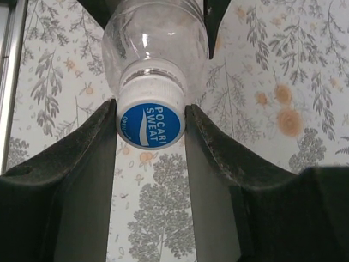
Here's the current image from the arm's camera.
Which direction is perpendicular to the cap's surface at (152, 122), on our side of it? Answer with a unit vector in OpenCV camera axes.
x=0.06, y=0.59, z=-0.81
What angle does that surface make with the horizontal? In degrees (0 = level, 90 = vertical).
46 degrees
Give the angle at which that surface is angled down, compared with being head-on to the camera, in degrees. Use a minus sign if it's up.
35
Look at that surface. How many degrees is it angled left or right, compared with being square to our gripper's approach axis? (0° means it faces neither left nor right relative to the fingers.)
Right by 1 degree
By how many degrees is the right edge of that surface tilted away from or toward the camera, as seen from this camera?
0 degrees
